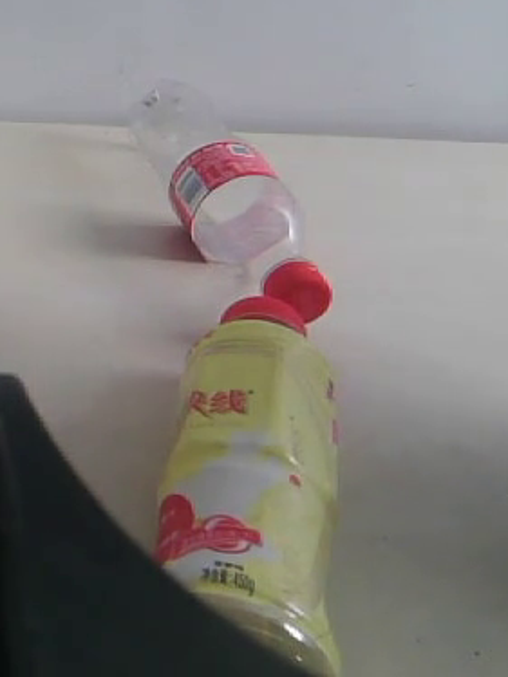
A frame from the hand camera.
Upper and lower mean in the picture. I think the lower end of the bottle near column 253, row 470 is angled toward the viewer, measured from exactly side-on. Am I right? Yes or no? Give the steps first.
Ends: lower column 244, row 662; upper column 261, row 296
Axis, upper to lower (right, down, forward): [-0.05, 0.57, -0.82]
Result: yes
